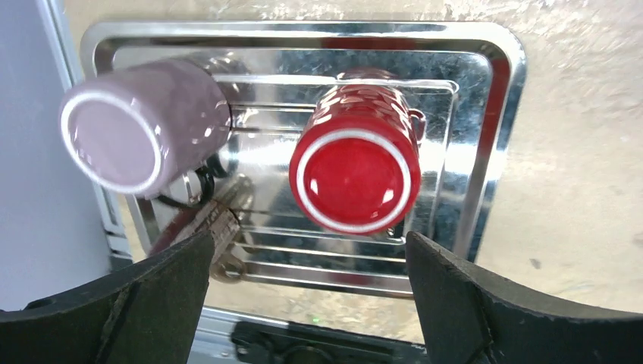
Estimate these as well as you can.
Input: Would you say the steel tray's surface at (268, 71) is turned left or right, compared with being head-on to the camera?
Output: Left
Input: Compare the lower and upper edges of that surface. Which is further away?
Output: Lower
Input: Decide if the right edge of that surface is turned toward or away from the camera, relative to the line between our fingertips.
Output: Toward
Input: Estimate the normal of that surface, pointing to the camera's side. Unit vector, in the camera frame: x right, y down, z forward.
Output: (-0.17, 0.45, -0.88)
